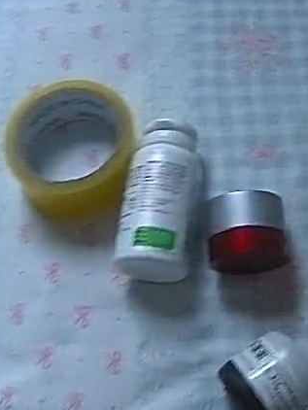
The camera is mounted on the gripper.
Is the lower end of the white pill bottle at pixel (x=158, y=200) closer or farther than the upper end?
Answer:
closer
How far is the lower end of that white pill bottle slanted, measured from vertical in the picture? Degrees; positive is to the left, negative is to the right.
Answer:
8
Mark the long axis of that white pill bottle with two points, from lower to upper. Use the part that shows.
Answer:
(x=147, y=281) and (x=169, y=120)
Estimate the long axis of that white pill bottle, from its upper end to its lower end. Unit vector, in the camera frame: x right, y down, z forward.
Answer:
[-0.13, 0.90, -0.42]
